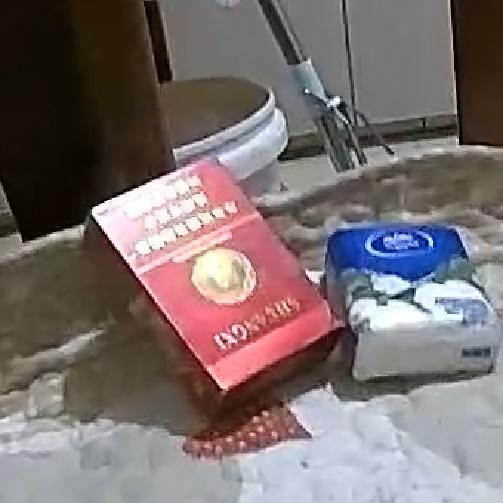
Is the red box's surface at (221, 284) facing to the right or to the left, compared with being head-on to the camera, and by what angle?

to the right by 15 degrees

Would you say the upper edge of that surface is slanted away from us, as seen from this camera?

yes

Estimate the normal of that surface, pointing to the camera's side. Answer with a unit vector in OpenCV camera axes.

(0.25, -0.51, -0.82)

